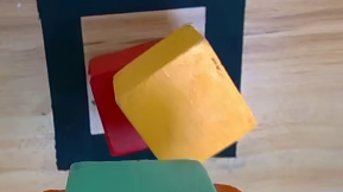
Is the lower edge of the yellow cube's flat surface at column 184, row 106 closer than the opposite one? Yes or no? No.
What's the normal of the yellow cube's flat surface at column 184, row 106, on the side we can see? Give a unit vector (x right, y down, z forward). (0.08, 0.29, -0.95)
